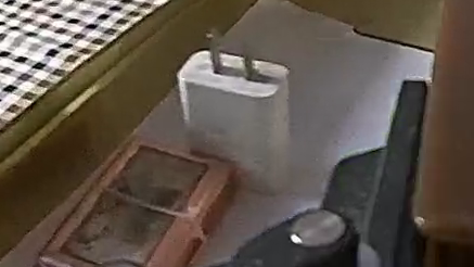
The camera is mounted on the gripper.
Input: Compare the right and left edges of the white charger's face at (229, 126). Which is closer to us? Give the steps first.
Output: Normal (right, down, forward): x=-0.39, y=0.58, z=-0.71
Result: the right edge
